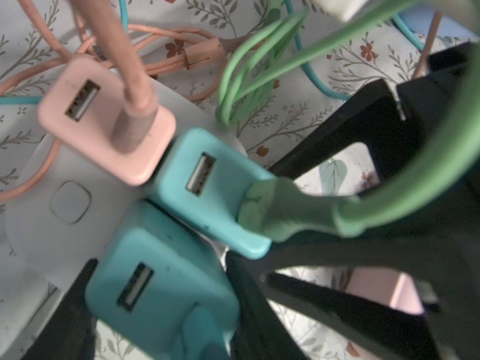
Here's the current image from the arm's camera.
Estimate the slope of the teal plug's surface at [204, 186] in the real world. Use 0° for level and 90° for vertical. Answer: 5°.
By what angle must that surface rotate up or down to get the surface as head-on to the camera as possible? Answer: Turn it 2° up.
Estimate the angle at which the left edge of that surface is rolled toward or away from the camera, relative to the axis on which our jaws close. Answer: 3° toward.
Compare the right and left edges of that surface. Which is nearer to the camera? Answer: Left.
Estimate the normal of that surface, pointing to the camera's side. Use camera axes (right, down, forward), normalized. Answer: [0.34, 0.01, -0.94]
